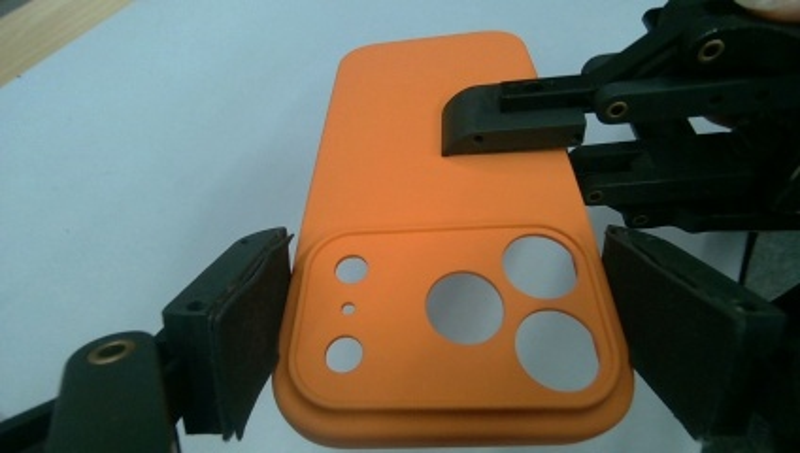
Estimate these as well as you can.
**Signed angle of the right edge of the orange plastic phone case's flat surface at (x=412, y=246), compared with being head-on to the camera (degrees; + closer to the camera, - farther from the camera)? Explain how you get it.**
Normal (right, down, forward): (-0.09, -0.56, -0.82)
Result: 5

